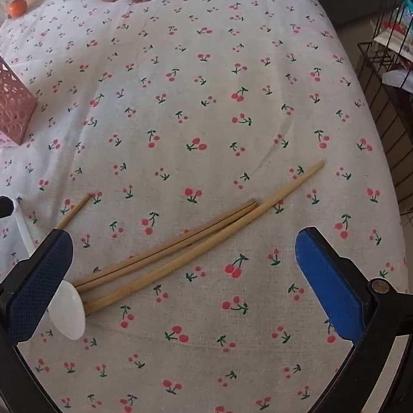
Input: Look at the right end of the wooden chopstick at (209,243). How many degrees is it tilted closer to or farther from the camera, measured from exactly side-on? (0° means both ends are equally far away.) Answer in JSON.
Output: {"direction": "none", "degrees": 0}
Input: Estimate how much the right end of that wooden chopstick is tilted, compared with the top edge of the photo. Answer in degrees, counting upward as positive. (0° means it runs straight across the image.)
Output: 32
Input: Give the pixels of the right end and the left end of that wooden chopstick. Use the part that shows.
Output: (325,161) and (84,311)
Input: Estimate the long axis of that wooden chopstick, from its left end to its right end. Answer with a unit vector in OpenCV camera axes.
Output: x=0.84, y=-0.54, z=0.06
